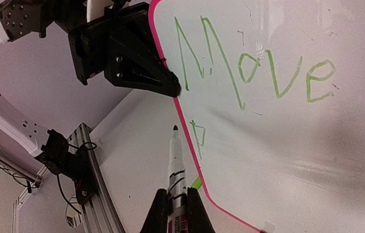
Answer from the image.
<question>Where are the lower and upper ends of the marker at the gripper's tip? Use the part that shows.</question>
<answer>x=178, y=232 and x=175, y=125</answer>
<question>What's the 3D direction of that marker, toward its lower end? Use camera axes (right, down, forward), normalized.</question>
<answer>(0.04, 0.53, -0.84)</answer>
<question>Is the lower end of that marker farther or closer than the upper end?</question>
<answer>closer</answer>
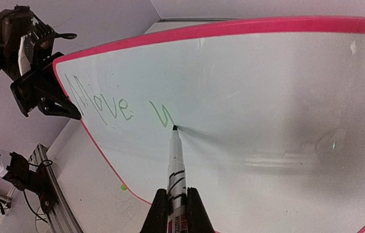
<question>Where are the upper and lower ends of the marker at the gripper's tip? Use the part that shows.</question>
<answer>x=176, y=125 and x=177, y=232</answer>
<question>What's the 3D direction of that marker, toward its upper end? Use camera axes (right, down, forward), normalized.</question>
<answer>(-0.03, -0.44, 0.90)</answer>
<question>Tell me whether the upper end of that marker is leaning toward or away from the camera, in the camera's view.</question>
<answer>away</answer>
